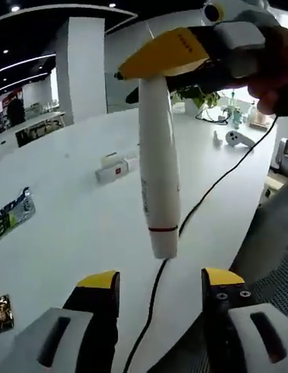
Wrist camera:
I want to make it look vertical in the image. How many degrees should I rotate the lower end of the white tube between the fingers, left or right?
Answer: turn it left by 4°
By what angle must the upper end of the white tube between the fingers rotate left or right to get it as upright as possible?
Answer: turn it right by 5°
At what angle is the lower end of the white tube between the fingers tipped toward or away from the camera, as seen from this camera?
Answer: away by 18°
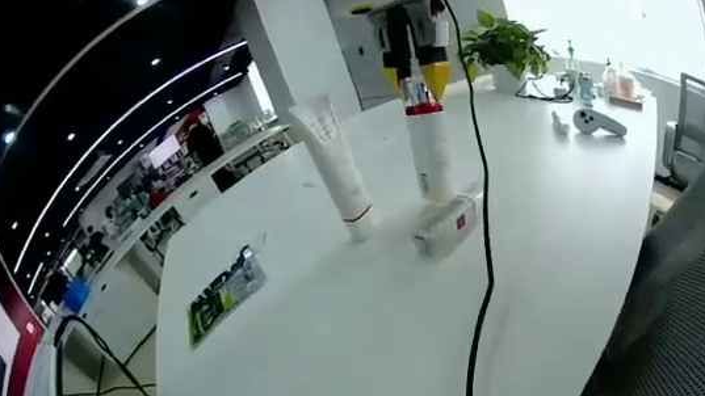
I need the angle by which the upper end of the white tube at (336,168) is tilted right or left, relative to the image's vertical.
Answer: left by 24°
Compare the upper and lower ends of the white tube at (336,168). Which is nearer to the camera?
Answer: upper
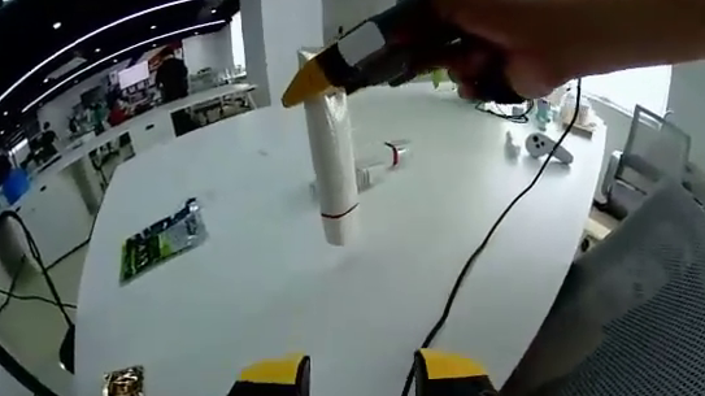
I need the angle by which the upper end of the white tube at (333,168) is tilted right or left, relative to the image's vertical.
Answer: left by 9°
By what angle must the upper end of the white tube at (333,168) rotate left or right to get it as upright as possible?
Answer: turn it right by 3°
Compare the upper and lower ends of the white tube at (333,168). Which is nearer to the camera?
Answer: upper
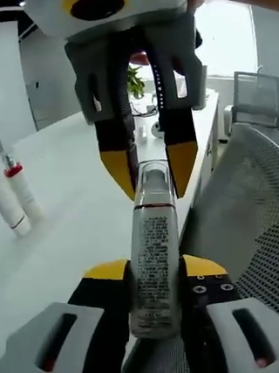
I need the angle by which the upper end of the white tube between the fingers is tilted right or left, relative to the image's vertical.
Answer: left by 1°
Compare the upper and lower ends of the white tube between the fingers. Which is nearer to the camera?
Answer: lower
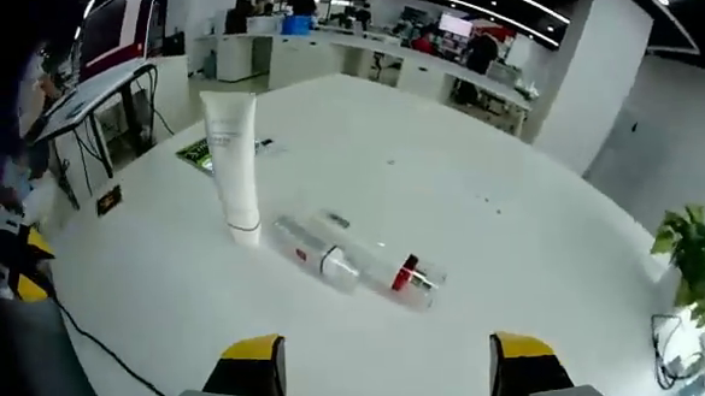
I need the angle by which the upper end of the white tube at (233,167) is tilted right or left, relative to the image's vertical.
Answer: left by 7°
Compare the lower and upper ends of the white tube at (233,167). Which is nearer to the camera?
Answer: upper
